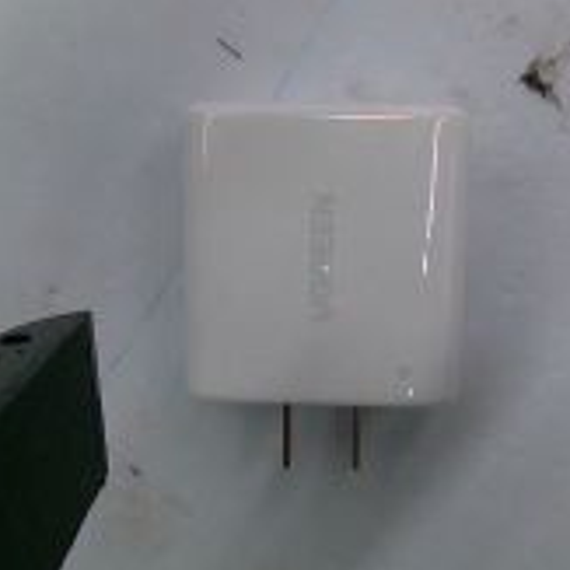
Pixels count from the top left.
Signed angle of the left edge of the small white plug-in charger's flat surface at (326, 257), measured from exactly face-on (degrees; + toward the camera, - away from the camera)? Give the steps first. Normal (right, down, forward): x=-0.09, y=0.04, z=-1.00
Result: -2
